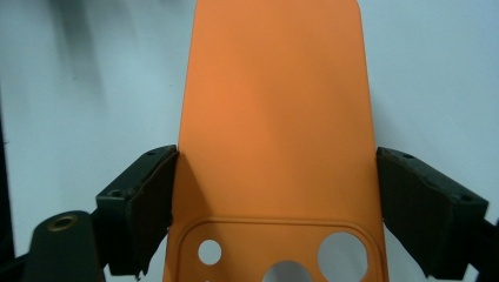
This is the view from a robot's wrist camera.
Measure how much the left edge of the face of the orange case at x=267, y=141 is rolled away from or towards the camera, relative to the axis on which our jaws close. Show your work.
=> Normal (right, down, forward): [-0.02, -0.30, -0.95]
Line between the fingertips: [1.00, 0.01, 0.01]
Result: Away from the camera by 1 degree.
